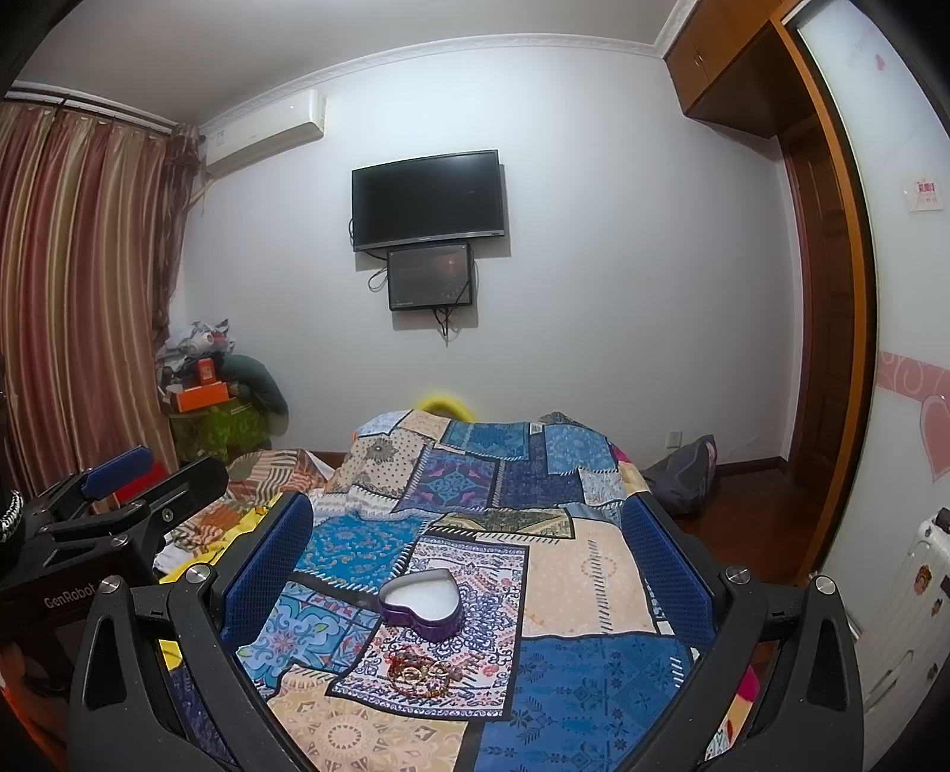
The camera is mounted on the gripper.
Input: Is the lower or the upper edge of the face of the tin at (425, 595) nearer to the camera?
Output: the lower edge
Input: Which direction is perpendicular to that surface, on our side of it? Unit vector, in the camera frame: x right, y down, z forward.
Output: [-0.04, -0.95, -0.31]
